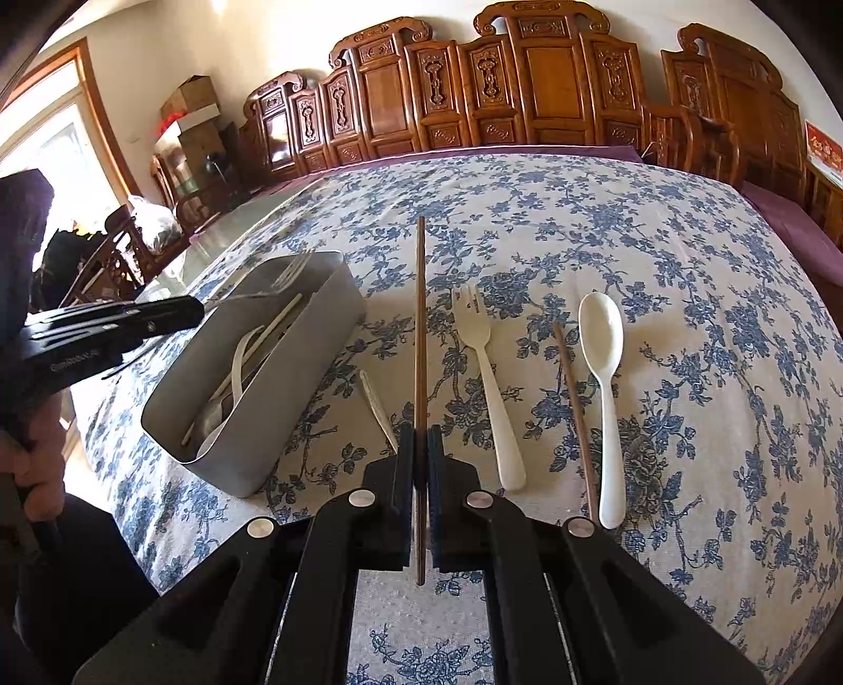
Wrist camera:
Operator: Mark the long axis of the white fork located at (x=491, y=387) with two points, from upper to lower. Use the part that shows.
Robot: (x=461, y=285) and (x=516, y=490)
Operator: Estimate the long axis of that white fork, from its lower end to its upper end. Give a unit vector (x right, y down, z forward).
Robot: x=-0.06, y=-0.65, z=0.75
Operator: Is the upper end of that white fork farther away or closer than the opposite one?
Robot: farther away
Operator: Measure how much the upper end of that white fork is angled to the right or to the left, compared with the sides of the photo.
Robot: 15 degrees left
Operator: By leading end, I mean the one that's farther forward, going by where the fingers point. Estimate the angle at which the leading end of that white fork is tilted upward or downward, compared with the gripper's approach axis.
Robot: 28 degrees up
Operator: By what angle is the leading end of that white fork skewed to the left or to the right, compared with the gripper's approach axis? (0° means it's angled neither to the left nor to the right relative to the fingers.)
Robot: 4 degrees left
